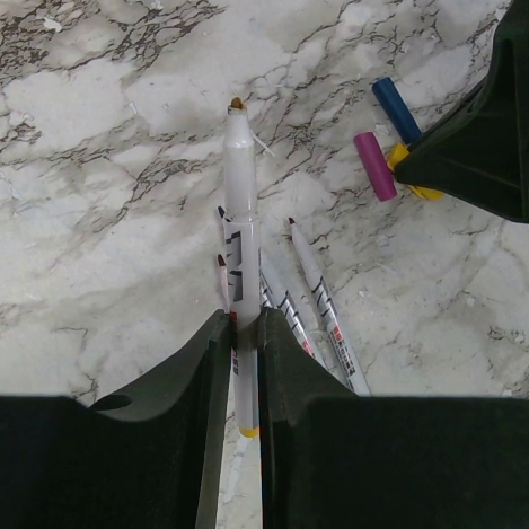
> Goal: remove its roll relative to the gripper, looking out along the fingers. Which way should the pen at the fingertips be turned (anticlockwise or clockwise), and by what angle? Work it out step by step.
Ends: upper (x=238, y=98); lower (x=247, y=436)
Axis, lower to upper (right, down, forward): x=0.00, y=-0.86, z=-0.50
Fingers: x=-0.01, y=-0.77, z=0.64
Result: 0 degrees
